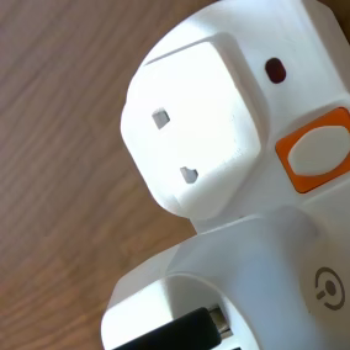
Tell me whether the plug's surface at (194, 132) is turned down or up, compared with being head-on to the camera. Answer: Down.
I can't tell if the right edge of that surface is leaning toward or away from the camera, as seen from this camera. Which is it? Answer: Toward the camera.
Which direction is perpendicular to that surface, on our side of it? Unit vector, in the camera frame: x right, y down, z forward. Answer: x=-0.77, y=0.18, z=-0.62
